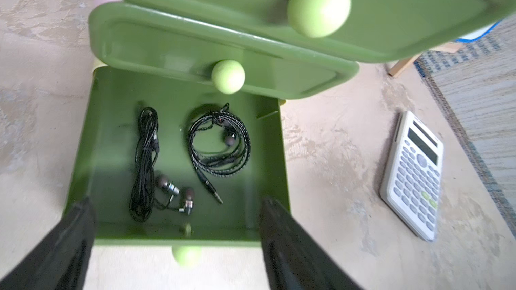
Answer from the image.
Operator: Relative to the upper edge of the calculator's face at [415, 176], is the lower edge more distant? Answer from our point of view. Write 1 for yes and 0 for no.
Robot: 0
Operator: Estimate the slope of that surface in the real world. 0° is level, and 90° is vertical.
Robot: 0 deg.
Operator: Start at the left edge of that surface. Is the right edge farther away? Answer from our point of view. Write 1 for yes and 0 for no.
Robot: 1
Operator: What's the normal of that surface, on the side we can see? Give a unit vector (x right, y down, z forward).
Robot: (0.57, -0.19, -0.80)
